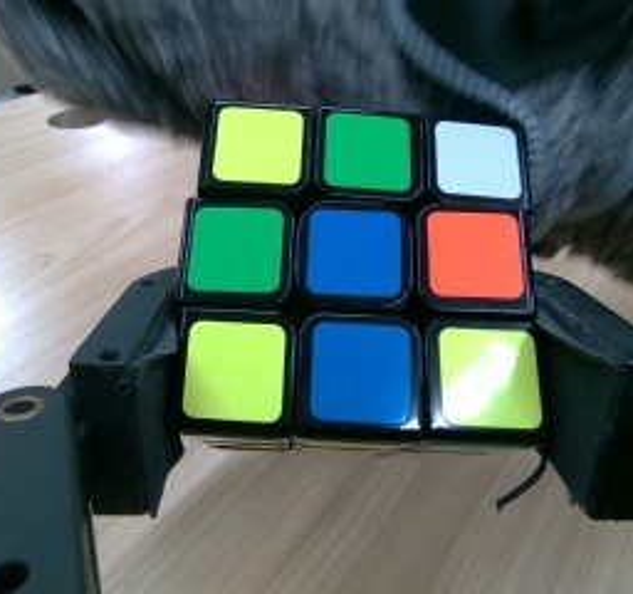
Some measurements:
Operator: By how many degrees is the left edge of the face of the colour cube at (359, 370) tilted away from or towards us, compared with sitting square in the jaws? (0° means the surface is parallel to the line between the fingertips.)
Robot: 1° away.
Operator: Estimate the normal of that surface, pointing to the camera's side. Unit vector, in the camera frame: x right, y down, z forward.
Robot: (0.03, -0.24, -0.97)
